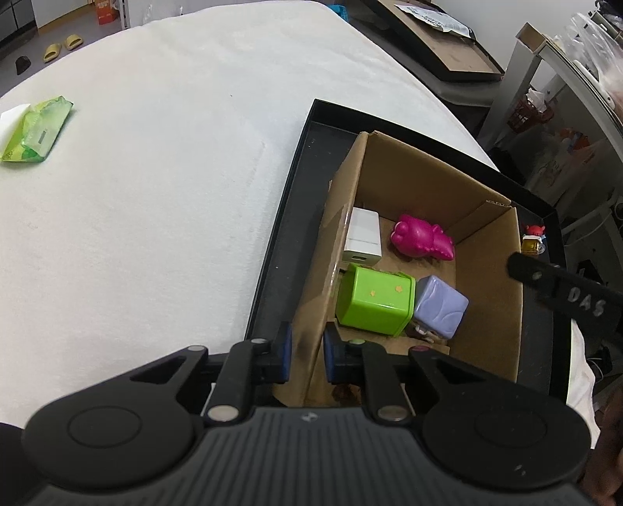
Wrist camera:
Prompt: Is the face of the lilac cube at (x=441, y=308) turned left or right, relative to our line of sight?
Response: right

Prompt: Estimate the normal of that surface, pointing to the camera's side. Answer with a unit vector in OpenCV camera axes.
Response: [0.14, -0.28, -0.95]

